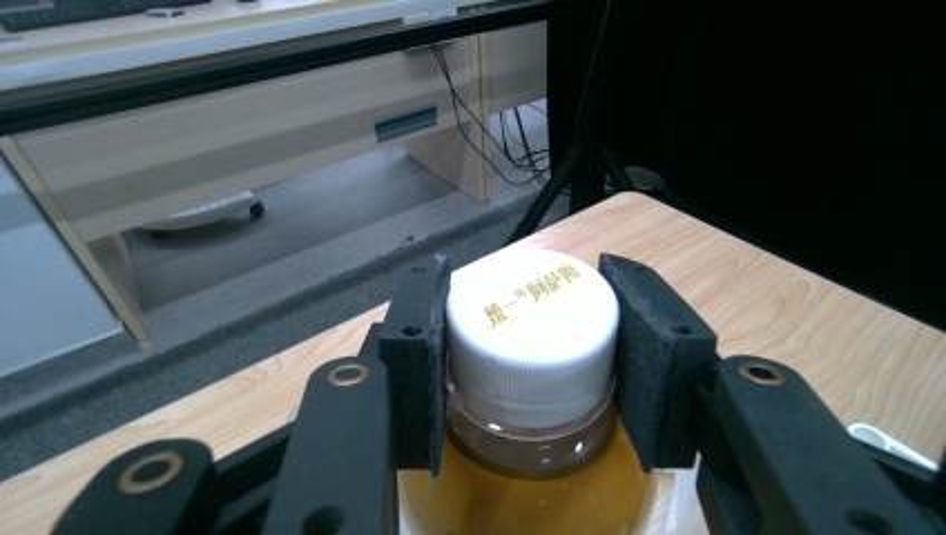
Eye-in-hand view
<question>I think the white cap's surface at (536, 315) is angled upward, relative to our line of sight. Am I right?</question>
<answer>Yes.</answer>
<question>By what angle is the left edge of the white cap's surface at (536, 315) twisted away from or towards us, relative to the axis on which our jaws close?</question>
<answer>Away by 1°.</answer>
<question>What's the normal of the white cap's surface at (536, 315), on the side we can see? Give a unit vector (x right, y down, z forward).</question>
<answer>x=-0.02, y=-0.81, z=-0.58</answer>
